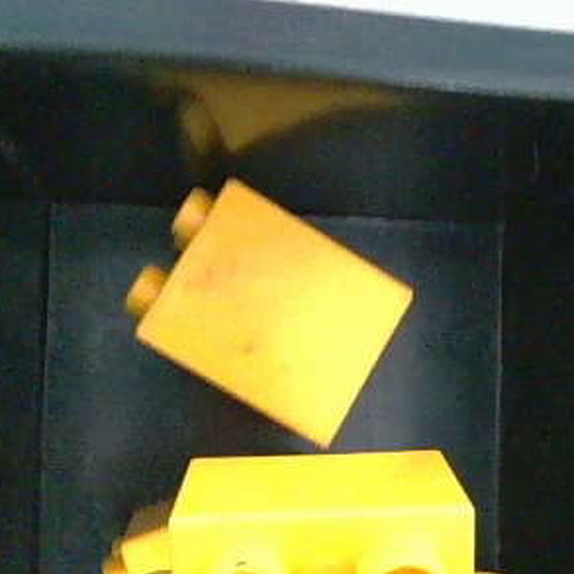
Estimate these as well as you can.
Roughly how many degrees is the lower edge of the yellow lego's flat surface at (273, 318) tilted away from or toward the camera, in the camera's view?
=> 3 degrees toward the camera
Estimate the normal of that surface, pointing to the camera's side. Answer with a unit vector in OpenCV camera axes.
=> (0.12, -0.10, -0.99)
